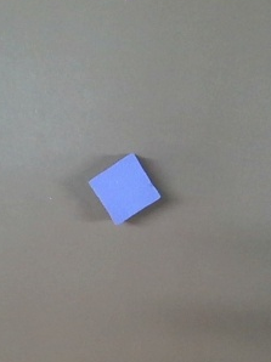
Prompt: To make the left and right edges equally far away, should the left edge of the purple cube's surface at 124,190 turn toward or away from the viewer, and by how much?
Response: turn it 1° toward the viewer

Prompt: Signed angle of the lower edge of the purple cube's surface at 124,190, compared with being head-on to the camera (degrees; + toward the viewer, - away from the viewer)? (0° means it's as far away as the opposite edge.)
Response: -3

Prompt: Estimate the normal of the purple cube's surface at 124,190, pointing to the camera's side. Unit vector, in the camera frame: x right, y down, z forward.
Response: (0.00, 0.03, -1.00)

